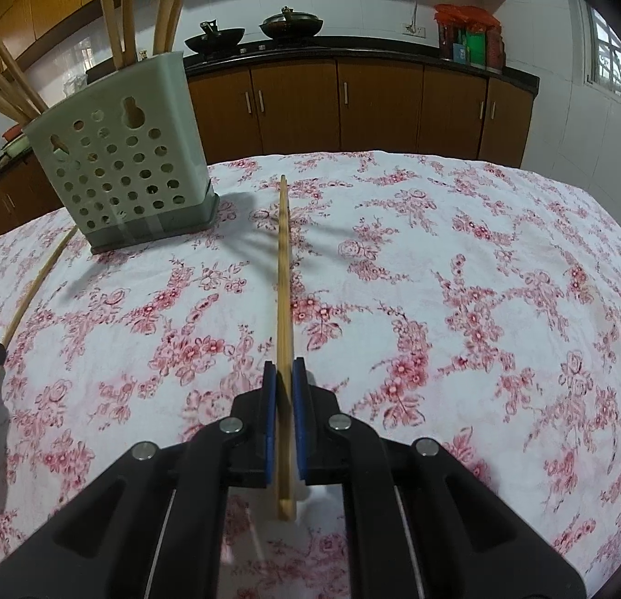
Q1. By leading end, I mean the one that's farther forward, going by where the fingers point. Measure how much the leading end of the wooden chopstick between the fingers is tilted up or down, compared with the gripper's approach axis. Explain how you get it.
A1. Ends: upper column 284, row 175; lower column 284, row 520
Axis, lower to upper (right, down, forward): [-0.06, -0.77, 0.63]
Fingers: [-0.09, -0.25, 0.96]
Result: up by 36 deg

